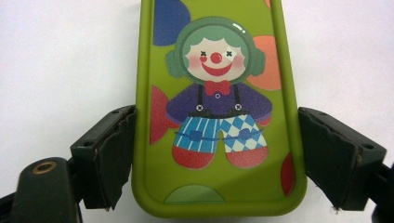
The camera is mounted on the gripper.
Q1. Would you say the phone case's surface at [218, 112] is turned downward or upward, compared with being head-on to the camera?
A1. up

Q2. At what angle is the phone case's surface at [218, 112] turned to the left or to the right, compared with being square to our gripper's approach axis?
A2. right by 1 deg

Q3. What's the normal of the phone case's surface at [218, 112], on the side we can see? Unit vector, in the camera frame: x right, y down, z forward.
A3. (0.02, -0.24, -0.97)

